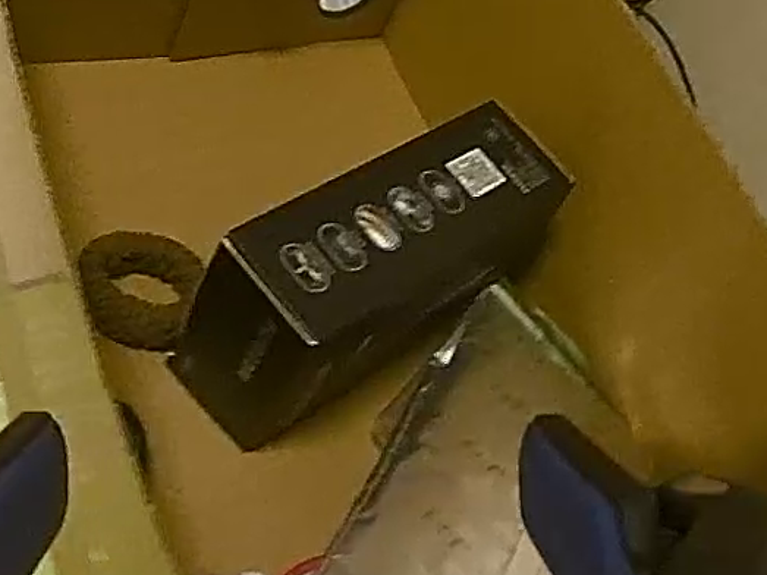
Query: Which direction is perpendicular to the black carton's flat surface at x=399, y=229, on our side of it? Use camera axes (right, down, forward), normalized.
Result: (0.35, -0.50, -0.79)
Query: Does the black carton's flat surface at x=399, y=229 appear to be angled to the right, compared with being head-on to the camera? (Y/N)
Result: Y
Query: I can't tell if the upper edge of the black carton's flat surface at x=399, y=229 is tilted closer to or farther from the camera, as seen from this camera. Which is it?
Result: farther
